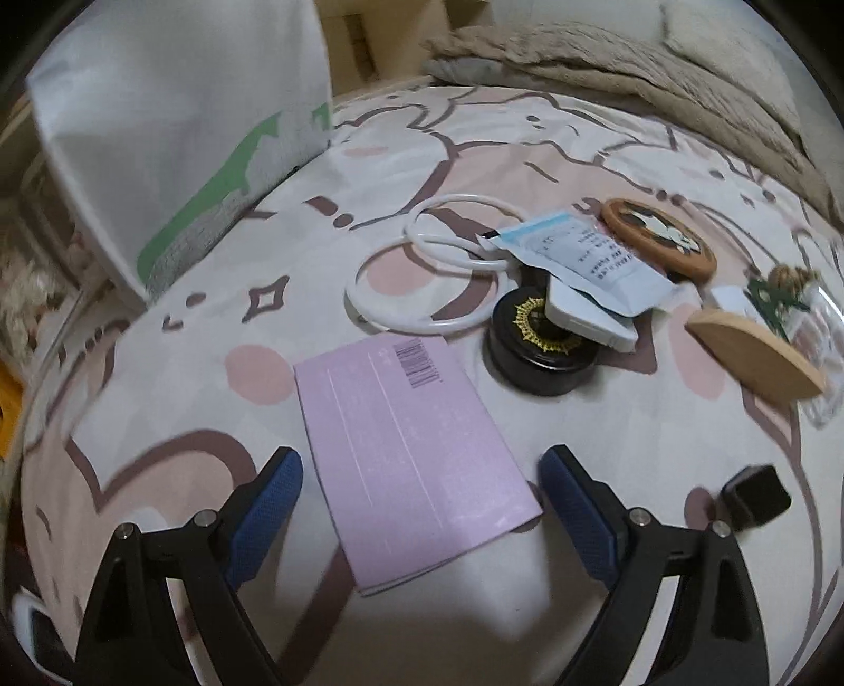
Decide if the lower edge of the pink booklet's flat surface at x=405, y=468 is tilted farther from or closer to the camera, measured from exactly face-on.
closer to the camera
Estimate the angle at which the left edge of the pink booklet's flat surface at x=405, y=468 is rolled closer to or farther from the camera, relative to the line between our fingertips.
5 degrees farther from the camera
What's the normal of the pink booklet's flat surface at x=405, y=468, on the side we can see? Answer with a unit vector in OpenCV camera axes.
(-0.06, -0.63, -0.78)
